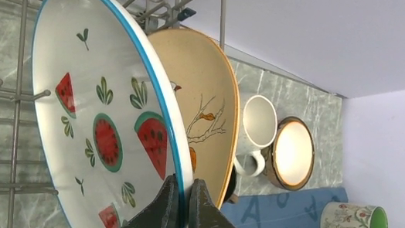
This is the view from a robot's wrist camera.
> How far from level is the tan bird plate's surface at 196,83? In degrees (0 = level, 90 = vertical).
79 degrees
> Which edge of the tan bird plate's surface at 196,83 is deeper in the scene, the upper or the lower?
the upper edge
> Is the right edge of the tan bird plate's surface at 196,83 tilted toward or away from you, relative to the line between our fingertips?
toward me
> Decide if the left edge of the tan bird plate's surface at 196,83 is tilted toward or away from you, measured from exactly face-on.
away from me
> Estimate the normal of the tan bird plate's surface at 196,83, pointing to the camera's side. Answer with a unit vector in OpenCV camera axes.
[-0.64, -0.24, -0.73]
